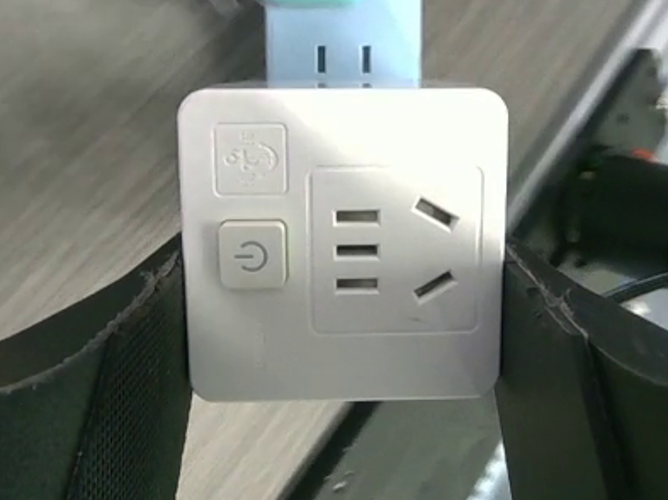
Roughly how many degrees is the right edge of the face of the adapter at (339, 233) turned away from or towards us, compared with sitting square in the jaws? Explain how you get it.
Normal (right, down, forward): (-0.01, 0.21, -0.98)
Line between the fingertips: (1.00, 0.00, -0.04)
Result: 1 degree away from us.
